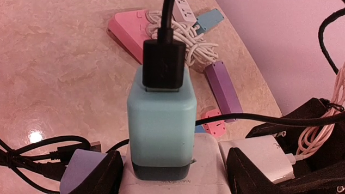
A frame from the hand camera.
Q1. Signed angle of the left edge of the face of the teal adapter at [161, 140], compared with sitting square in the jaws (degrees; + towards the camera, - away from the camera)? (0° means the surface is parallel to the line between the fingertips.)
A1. 2

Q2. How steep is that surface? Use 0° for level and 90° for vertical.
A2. 55 degrees

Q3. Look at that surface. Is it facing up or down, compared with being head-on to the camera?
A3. Down

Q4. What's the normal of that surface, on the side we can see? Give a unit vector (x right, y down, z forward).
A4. [0.04, 0.45, -0.89]

